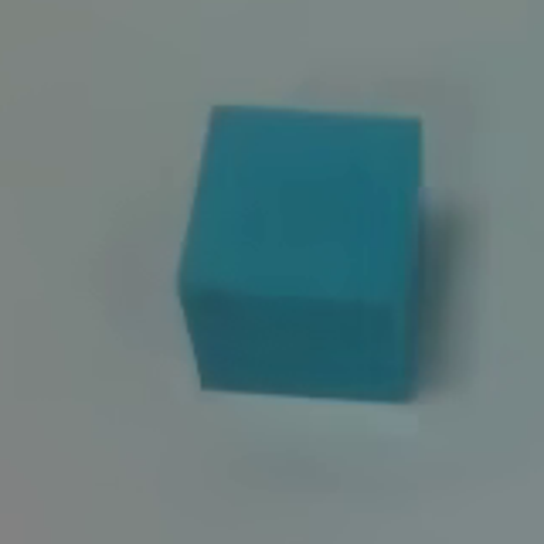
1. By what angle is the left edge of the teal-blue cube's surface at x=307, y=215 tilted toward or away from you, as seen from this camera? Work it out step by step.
Normal (right, down, forward): x=-0.08, y=-0.53, z=-0.85
Result: away by 4 degrees
